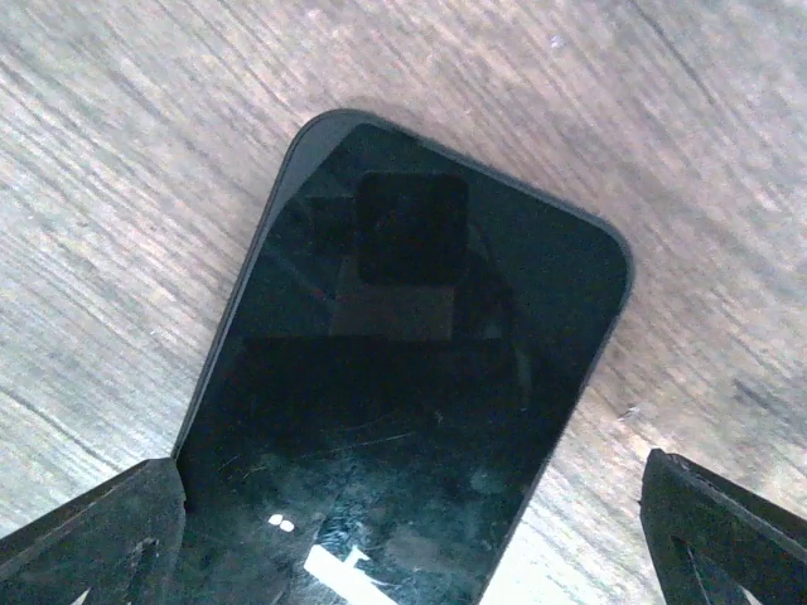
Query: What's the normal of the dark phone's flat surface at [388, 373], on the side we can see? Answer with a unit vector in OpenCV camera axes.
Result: [0.04, 0.13, -0.99]
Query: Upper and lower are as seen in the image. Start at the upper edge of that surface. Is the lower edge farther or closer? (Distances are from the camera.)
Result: farther
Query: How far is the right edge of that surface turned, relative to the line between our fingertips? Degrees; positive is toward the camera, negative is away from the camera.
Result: -3
